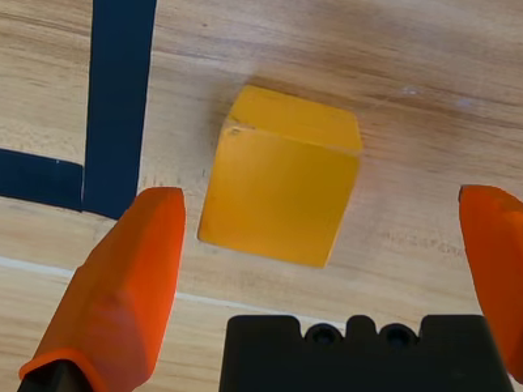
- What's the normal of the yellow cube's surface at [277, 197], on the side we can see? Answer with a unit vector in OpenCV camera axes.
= (-0.08, 0.42, -0.90)
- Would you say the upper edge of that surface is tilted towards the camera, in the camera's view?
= yes
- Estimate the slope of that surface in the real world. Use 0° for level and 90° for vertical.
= 2 deg
